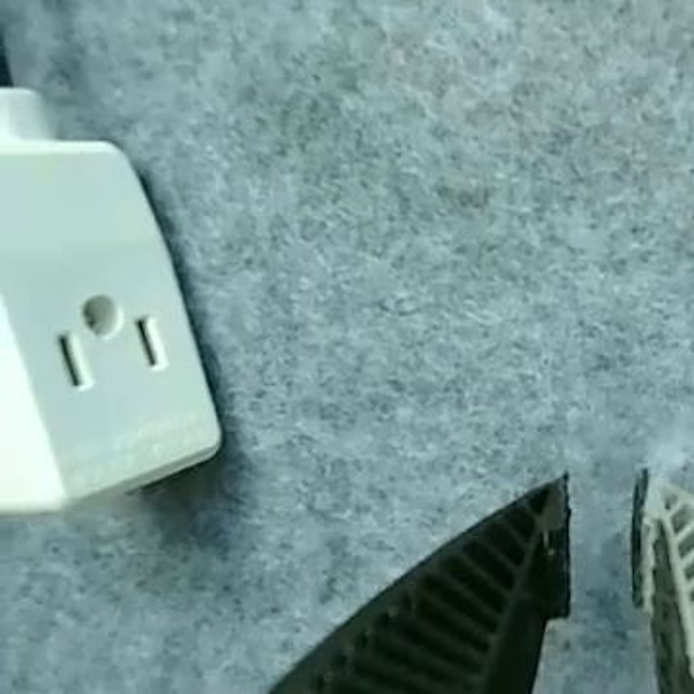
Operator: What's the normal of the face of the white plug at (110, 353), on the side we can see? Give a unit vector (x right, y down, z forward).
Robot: [0.74, -0.13, -0.66]
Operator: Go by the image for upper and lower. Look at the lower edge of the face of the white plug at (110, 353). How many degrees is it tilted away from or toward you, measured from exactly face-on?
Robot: Toward by 9°.
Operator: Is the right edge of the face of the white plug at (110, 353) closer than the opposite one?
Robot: No.
